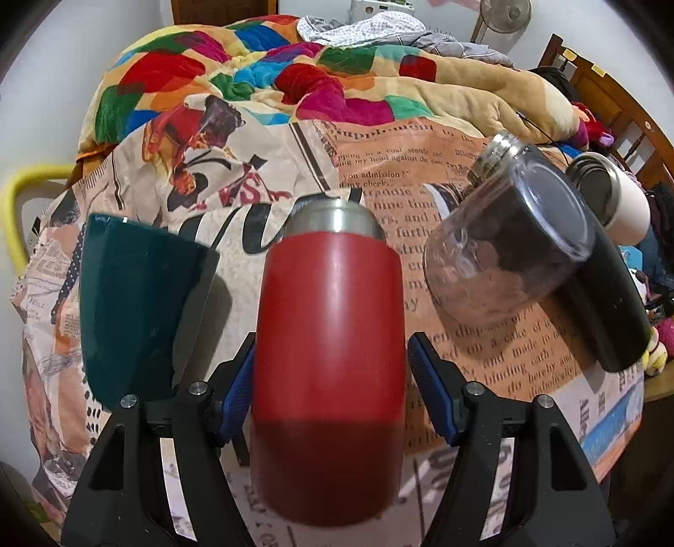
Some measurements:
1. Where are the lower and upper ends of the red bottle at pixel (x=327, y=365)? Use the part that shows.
(x=325, y=527) and (x=331, y=198)
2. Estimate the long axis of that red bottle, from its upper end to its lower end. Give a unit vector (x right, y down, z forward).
x=-0.01, y=0.94, z=-0.34
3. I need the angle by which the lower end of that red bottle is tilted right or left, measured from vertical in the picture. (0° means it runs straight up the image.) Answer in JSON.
{"direction": "left", "degrees": 1}
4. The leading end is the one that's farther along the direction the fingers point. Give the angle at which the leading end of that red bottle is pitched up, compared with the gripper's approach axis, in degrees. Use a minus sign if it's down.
54
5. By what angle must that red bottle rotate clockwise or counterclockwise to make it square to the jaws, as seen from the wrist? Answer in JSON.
{"turn": "counterclockwise", "degrees": 1}
